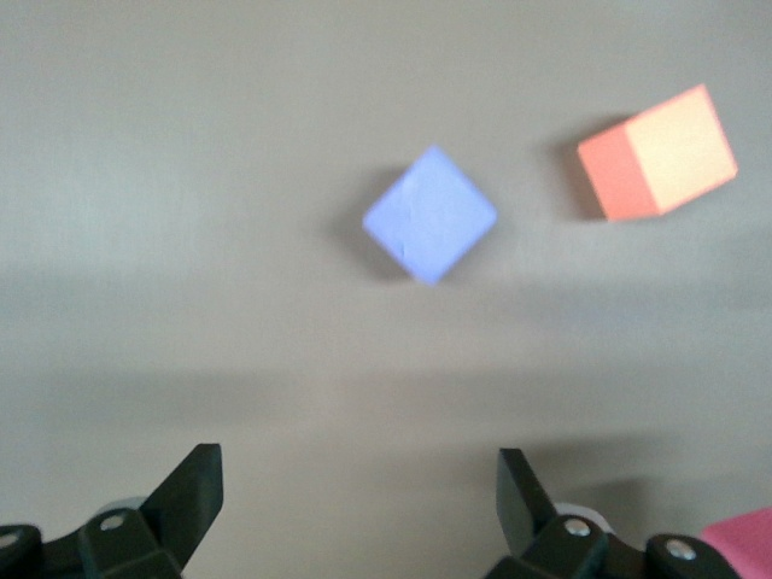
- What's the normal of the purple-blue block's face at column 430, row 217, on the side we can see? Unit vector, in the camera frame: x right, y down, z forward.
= x=0.06, y=0.07, z=-1.00
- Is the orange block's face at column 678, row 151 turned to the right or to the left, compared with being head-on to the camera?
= Right
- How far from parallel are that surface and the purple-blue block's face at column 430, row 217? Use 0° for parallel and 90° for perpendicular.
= 1°
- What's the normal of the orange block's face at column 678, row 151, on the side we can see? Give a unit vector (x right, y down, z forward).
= x=0.08, y=0.05, z=-1.00
